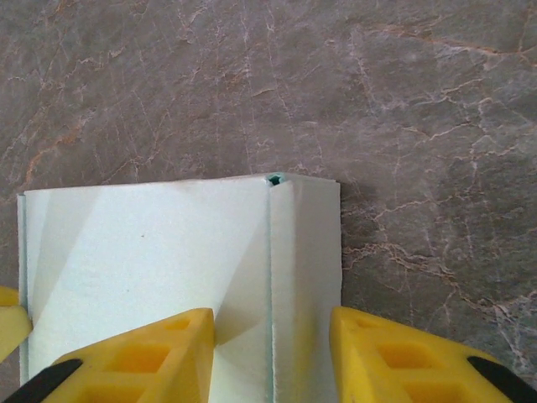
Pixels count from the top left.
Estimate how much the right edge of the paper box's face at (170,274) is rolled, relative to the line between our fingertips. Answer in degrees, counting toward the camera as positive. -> 31
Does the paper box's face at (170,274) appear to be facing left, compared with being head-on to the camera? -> yes
